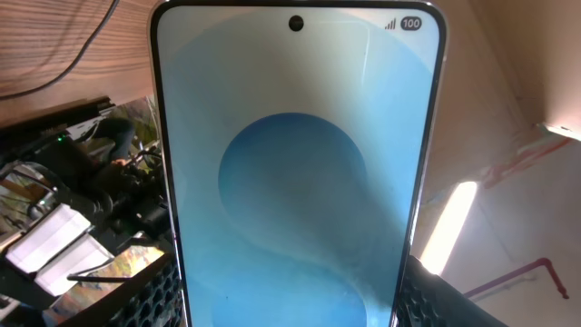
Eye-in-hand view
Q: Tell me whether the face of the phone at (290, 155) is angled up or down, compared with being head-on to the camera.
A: Down
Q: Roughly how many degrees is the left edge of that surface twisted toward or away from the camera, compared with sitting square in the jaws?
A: 0°
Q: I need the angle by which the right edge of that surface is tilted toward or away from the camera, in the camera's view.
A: 1° toward
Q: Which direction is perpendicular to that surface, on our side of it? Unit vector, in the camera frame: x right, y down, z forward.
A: x=-0.01, y=0.34, z=-0.94
